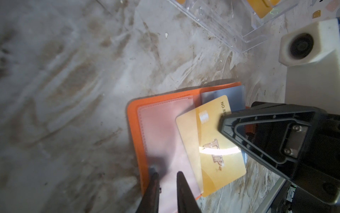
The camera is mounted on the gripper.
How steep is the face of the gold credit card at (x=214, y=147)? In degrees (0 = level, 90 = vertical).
23 degrees
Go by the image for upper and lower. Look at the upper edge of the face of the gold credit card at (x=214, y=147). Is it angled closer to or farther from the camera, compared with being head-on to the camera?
Closer
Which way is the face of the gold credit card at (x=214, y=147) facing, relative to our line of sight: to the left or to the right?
Right
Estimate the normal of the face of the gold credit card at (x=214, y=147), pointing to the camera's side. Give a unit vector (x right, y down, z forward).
(0.20, 0.09, -0.98)
